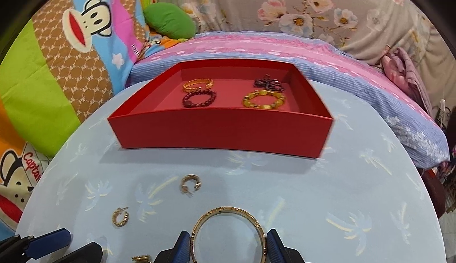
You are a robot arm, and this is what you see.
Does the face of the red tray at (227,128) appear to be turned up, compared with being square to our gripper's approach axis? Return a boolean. False
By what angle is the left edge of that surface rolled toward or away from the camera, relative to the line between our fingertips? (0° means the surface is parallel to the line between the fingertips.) Away by 8 degrees.
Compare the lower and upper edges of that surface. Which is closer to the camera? Upper.
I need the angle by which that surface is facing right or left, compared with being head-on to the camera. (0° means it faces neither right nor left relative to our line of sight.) Left by 10 degrees.
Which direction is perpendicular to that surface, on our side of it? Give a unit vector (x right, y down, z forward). [-0.14, 0.60, -0.79]
